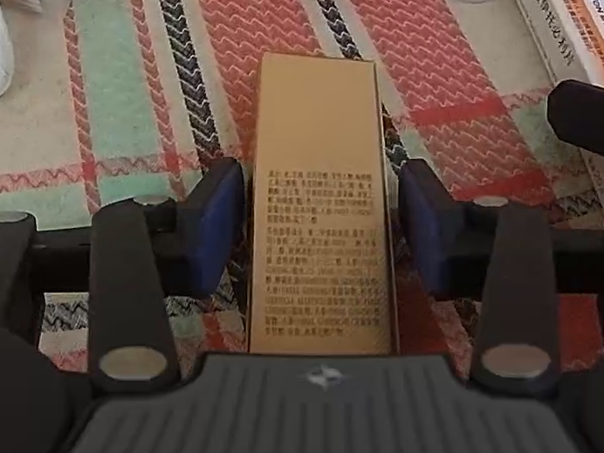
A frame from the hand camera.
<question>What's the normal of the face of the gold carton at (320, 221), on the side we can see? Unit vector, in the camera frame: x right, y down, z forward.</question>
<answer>(0.08, -0.36, -0.93)</answer>
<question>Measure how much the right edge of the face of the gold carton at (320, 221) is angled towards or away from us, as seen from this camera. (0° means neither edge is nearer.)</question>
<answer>away by 7°</answer>
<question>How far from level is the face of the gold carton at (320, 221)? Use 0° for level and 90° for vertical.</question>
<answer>3°</answer>
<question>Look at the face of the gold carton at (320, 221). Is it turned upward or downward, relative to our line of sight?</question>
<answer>up</answer>
